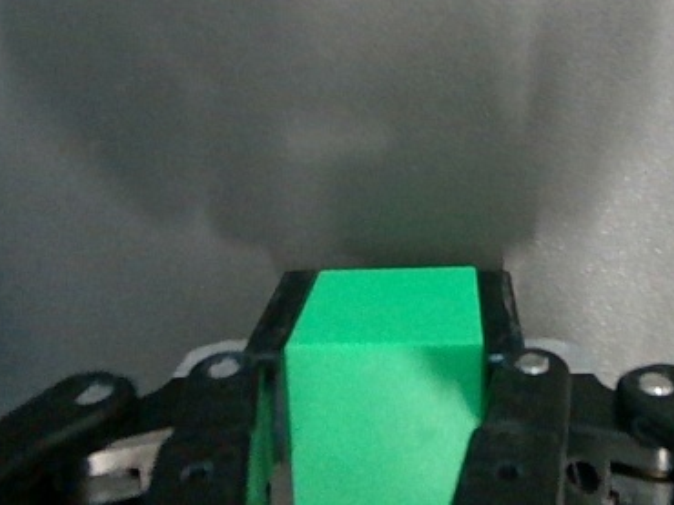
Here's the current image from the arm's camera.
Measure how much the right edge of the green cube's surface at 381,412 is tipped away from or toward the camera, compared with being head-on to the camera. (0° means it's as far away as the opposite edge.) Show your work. Normal (right, down, forward): (-0.14, 0.32, -0.94)
Result: Toward by 5°.
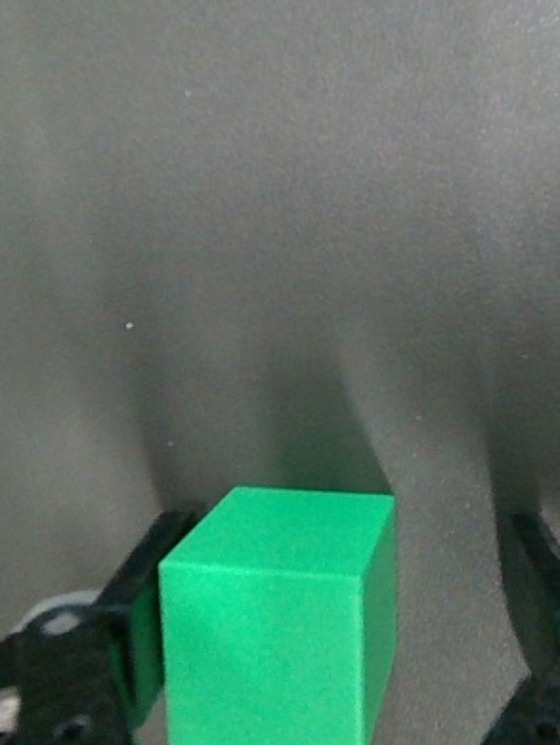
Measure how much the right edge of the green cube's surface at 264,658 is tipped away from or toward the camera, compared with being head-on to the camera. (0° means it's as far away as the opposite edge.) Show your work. Normal (right, down, forward): (-0.28, 0.13, -0.95)
Result: Toward by 18°.
